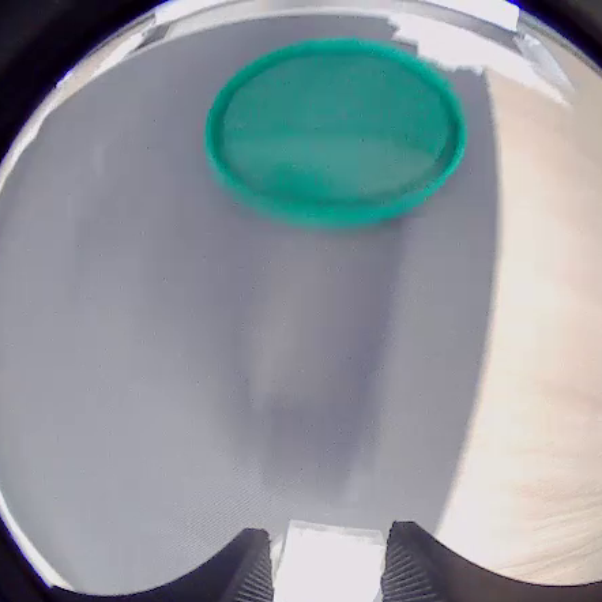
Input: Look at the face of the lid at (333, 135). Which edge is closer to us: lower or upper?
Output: Lower
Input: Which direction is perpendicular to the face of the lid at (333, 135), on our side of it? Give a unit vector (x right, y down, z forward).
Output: x=-0.11, y=-0.08, z=-0.99
